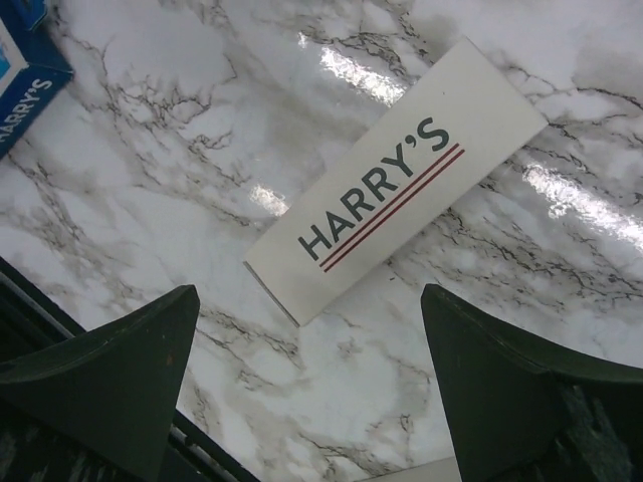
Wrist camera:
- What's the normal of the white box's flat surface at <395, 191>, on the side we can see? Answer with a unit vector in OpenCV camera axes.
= x=-0.34, y=0.14, z=-0.93
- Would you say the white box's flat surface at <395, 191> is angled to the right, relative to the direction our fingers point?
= No.
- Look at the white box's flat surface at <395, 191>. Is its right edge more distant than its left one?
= No.
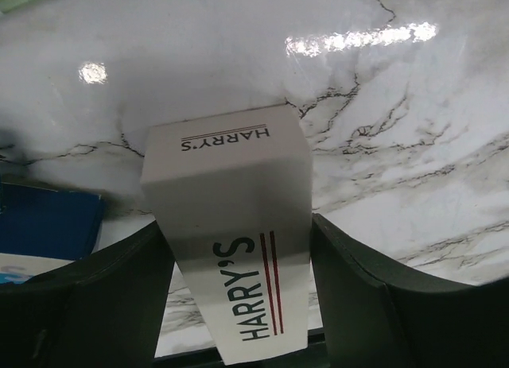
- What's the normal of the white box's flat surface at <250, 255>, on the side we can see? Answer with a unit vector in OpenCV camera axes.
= x=0.15, y=0.64, z=-0.75
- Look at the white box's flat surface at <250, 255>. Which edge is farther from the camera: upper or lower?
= Lower.
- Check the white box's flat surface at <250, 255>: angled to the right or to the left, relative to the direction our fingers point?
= Right.
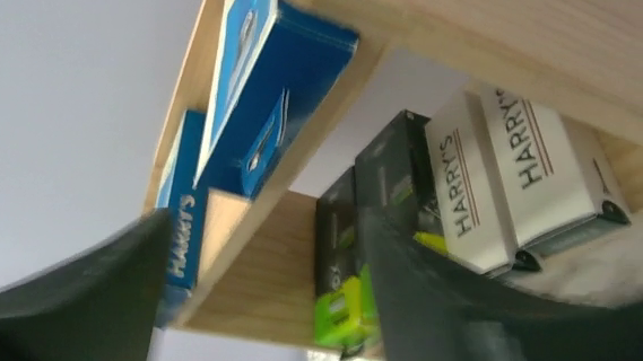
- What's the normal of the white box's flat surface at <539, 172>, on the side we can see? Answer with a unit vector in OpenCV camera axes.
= x=-0.90, y=-0.25, z=-0.37
